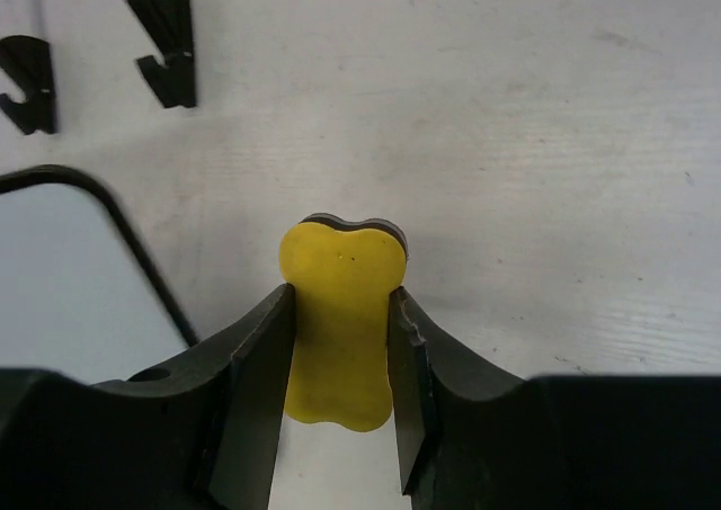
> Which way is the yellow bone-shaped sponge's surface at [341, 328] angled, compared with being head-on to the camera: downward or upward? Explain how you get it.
Normal (right, down, forward): [-0.08, 0.30, -0.95]
Result: Downward.
